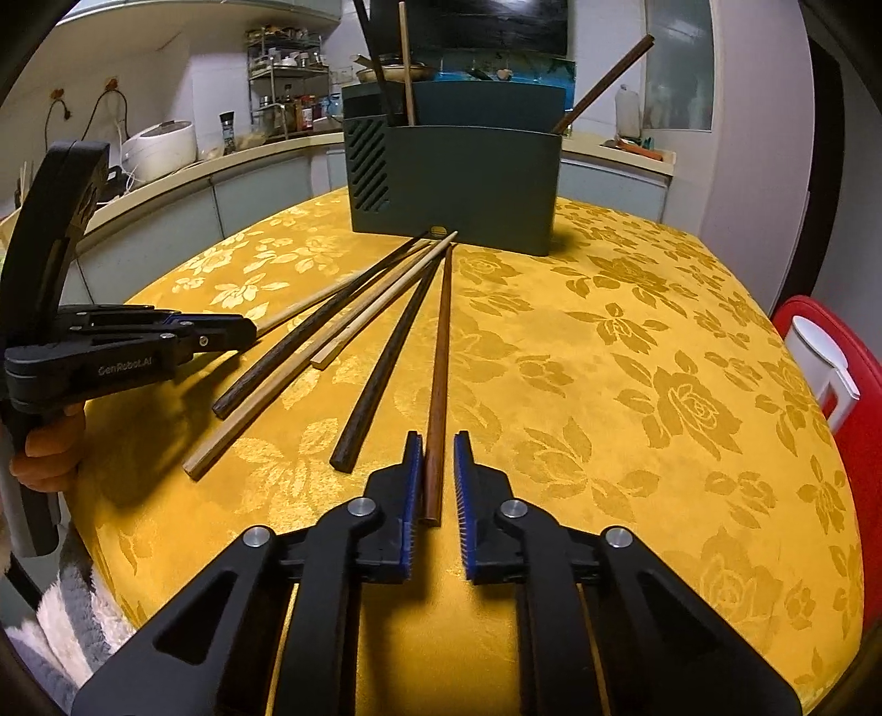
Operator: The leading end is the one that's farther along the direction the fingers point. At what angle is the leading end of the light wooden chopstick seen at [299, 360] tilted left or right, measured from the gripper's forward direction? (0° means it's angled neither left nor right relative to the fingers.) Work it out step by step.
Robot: Ends: right [421, 254]; left [189, 475]
Axis, left to right (right, down, forward): x=0.39, y=-0.58, z=0.72
Fingers: x=-0.01, y=-0.25, z=0.97
Result: Right by 25 degrees.
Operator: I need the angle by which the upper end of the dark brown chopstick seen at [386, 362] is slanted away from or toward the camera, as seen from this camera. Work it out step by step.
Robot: Ends: upper [438, 256]; lower [338, 470]
Axis, lower to upper (right, down, forward): x=0.17, y=-0.62, z=0.77
Result: Away by 54 degrees.
